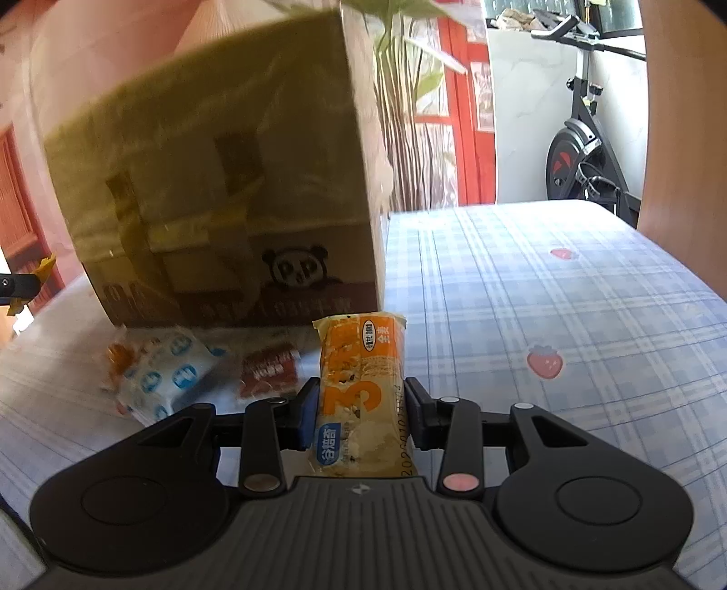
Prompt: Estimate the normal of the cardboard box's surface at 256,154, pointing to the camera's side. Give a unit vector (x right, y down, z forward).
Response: x=-0.11, y=0.55, z=-0.83

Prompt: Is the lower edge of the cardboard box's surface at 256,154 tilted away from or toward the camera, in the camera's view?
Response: away

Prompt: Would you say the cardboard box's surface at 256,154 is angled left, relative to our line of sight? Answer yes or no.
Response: yes

